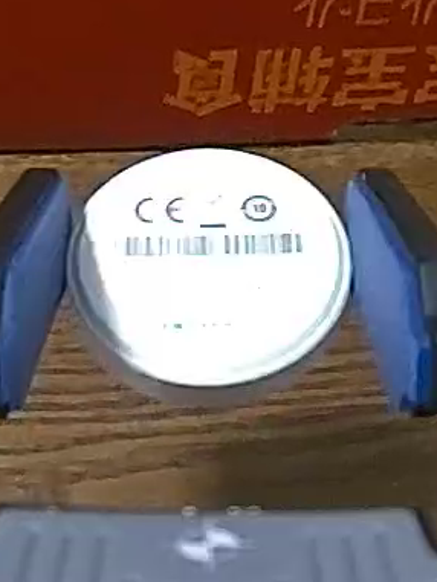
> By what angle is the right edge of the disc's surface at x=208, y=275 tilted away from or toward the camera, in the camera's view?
away by 1 degree
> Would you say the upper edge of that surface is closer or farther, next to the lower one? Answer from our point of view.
farther
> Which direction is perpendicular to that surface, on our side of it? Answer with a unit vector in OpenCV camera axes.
x=0.02, y=-0.42, z=-0.91
